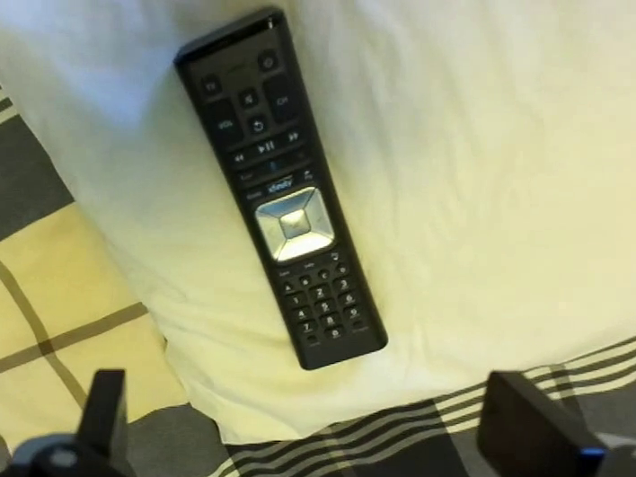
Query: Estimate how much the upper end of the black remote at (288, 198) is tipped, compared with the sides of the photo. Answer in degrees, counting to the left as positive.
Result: 22
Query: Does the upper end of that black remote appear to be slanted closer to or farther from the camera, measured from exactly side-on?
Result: closer
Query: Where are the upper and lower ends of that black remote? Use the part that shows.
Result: (221, 28) and (351, 358)
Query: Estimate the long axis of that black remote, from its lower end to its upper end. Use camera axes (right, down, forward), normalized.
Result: (-0.33, -0.84, -0.43)
